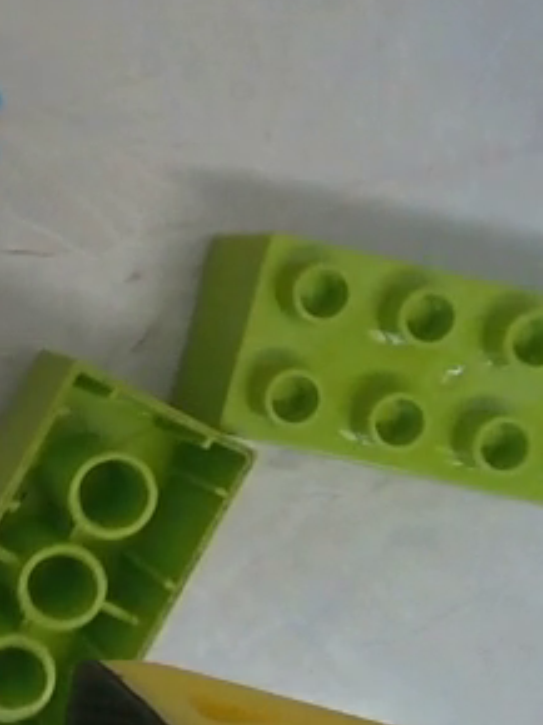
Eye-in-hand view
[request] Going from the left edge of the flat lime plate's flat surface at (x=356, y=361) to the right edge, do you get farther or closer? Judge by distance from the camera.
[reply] Farther.
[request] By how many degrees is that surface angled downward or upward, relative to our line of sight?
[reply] Down by 6 deg.
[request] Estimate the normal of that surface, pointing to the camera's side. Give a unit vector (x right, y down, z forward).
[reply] (0.45, 0.09, -0.89)
